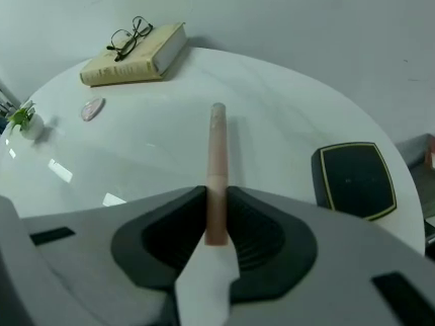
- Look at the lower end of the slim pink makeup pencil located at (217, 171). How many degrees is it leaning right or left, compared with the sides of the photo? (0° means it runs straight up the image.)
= 1 degree left
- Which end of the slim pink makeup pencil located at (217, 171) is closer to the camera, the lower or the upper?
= lower
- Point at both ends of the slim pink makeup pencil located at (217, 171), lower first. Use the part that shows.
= (216, 245) and (219, 103)
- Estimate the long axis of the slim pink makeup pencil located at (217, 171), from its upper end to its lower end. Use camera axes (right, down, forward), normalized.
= x=-0.02, y=0.88, z=-0.48
